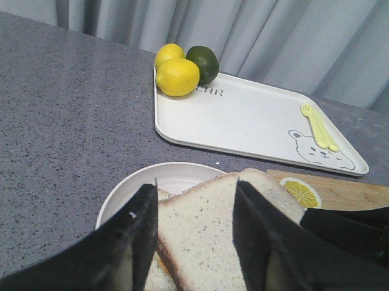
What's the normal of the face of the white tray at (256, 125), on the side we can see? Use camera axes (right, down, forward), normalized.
(0.30, -0.75, -0.59)
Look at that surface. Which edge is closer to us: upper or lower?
The lower edge
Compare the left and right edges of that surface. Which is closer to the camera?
The left edge
